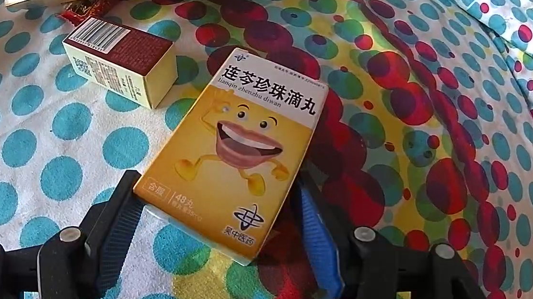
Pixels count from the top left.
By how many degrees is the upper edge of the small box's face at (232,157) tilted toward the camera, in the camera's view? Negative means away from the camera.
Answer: -24
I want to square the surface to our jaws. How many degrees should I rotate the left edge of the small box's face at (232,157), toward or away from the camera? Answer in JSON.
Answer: {"turn": "away", "degrees": 1}
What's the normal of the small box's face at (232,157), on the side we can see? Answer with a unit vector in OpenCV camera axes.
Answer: (0.16, -0.43, -0.89)
